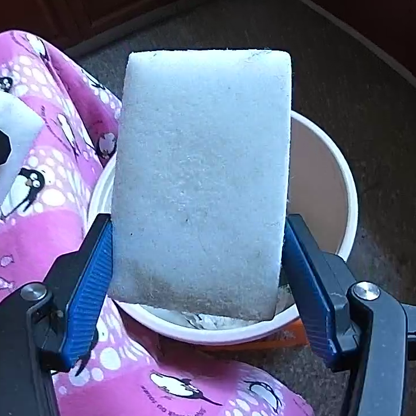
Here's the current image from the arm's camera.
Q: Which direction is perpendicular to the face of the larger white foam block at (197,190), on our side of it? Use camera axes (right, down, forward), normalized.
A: [-0.15, 0.00, -0.99]
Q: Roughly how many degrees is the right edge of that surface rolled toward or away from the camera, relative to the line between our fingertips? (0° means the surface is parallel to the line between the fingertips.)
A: 11 deg toward.
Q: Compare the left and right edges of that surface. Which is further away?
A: Left.
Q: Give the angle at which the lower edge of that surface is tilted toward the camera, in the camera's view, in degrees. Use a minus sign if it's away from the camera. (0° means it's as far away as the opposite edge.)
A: 3
